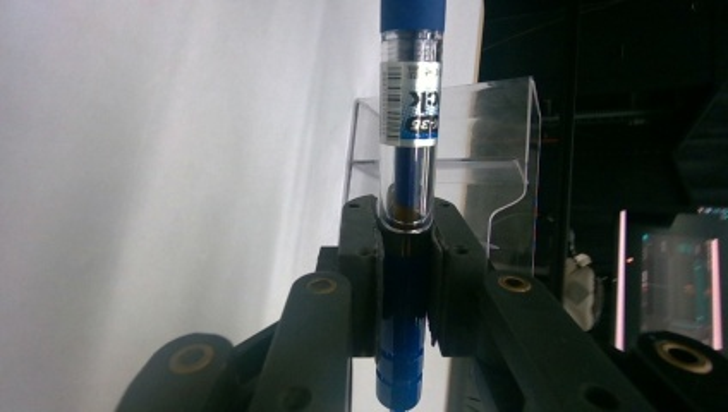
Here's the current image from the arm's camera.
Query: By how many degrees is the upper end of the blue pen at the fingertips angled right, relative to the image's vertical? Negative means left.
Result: 2
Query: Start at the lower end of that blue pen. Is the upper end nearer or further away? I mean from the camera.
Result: nearer
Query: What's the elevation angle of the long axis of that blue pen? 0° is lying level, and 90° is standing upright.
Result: 5°
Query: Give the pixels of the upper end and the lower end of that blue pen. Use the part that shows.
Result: [412, 0] and [401, 411]
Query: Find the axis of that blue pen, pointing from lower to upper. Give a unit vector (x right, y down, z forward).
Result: x=0.00, y=-0.96, z=-0.26
